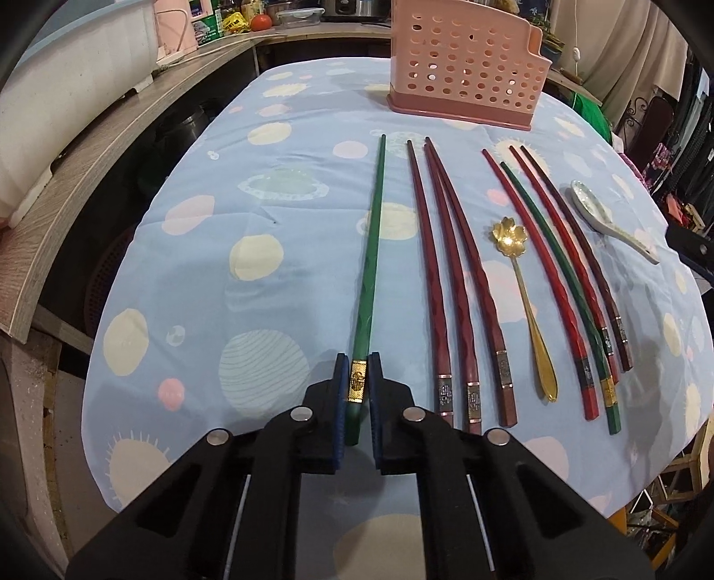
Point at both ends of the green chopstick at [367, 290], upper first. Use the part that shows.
[384, 134] and [349, 445]

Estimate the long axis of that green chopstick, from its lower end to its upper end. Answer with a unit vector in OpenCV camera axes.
x=0.12, y=-0.87, z=0.48

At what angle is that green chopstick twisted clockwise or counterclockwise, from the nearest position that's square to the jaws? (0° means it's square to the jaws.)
Clockwise by 9°

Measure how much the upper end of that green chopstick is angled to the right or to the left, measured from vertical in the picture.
To the right by 6°

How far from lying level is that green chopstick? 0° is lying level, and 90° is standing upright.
0°

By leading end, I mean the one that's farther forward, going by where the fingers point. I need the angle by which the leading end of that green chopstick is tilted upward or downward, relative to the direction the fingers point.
Upward by 46°

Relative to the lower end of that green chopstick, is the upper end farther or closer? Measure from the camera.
Farther

